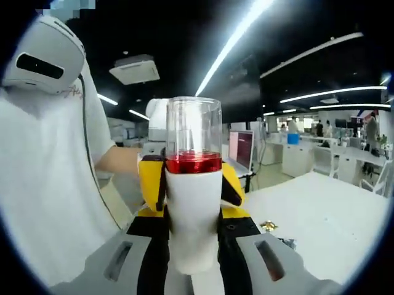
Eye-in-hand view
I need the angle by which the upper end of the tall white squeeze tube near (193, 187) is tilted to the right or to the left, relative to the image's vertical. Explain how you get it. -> Ends: upper (194, 97); lower (192, 274)
Result: 1° right
